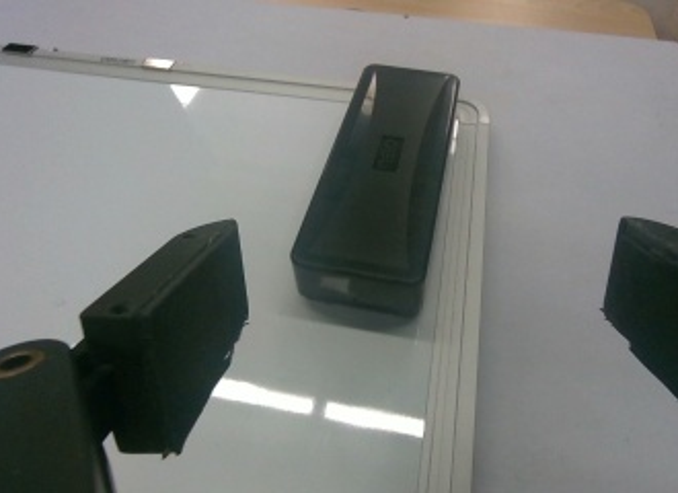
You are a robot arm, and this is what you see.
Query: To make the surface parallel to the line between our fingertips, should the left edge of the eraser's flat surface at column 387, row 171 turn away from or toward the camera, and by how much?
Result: turn it away from the camera by 2 degrees
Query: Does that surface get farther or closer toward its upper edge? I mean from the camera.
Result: farther
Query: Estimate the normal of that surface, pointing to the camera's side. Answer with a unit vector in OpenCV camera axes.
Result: x=-0.06, y=-0.56, z=-0.83
